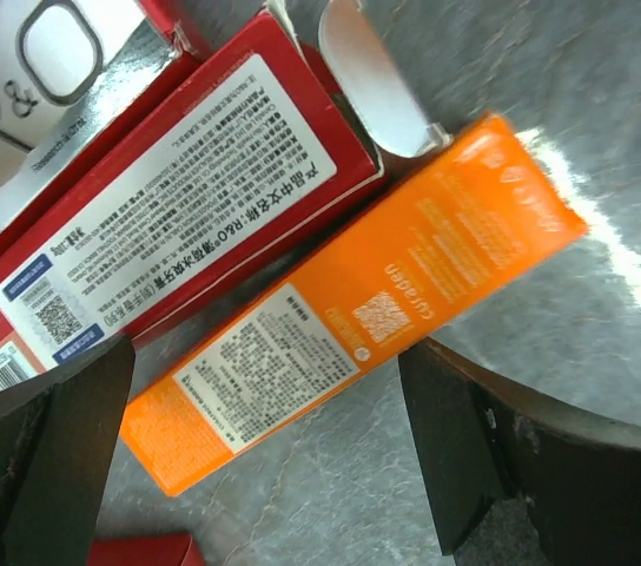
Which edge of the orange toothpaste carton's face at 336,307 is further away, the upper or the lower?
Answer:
the lower edge
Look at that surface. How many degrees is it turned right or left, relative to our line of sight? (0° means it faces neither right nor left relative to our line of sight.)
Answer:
left by 6 degrees
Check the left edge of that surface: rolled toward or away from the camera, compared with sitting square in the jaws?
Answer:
away from the camera
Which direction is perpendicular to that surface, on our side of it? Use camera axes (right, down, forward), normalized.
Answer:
x=-0.13, y=0.22, z=-0.97
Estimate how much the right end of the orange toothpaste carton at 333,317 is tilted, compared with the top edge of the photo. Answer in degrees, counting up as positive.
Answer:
36
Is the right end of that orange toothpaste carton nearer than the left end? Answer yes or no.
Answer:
yes
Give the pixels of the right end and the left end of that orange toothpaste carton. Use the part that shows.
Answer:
541,163 and 137,460
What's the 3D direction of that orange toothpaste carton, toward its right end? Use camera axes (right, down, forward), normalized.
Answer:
x=0.77, y=-0.60, z=-0.24
